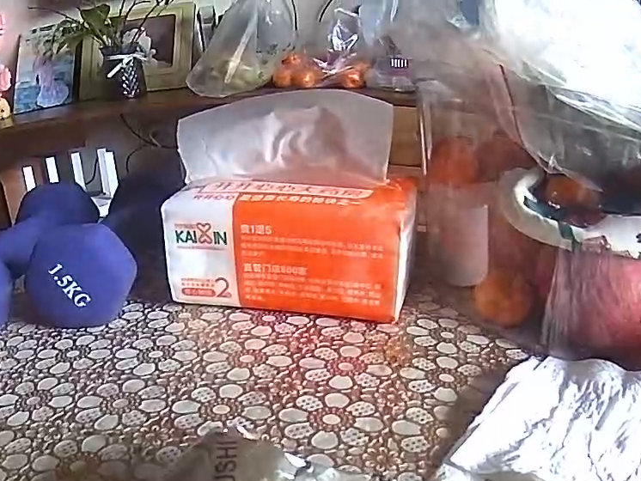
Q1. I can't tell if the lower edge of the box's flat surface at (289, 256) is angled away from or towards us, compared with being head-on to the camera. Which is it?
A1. away

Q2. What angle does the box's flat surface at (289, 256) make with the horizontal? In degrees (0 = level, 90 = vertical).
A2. 88°

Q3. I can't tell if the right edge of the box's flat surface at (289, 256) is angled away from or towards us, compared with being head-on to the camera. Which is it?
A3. towards

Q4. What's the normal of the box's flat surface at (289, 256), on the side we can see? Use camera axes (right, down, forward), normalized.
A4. (-0.22, 0.30, -0.93)

